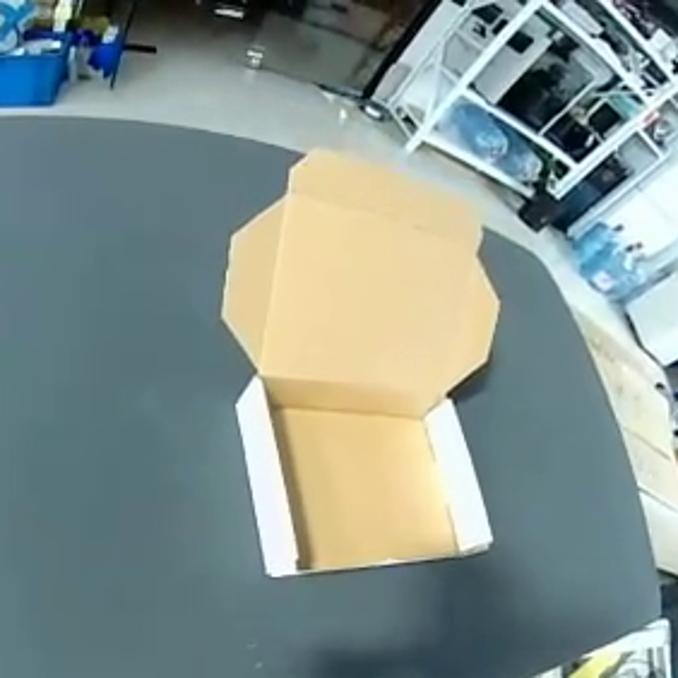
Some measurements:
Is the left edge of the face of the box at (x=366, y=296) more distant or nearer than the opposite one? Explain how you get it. Normal (right, down, forward): [0.53, 0.19, -0.83]
Result: nearer
